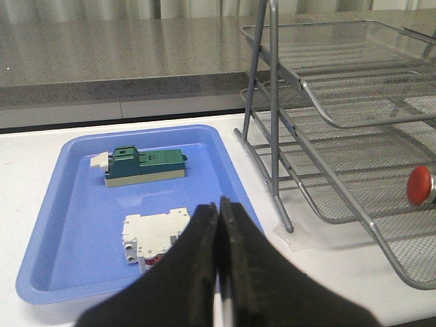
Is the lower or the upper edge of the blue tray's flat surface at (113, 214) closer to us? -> Lower.
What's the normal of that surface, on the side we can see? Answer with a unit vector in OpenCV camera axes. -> (0.00, -0.83, -0.56)
